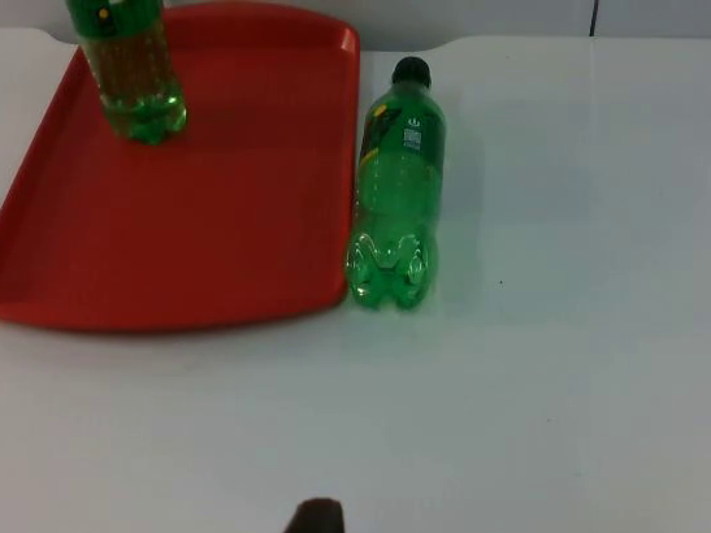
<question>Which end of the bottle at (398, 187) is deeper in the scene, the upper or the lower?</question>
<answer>Upper.</answer>
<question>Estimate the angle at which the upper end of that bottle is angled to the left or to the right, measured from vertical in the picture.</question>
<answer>6 deg right.</answer>
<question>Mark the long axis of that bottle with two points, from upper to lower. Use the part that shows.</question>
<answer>(412, 57) and (385, 308)</answer>
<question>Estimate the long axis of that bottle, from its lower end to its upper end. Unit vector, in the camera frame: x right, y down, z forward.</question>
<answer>(0.11, -0.78, 0.62)</answer>
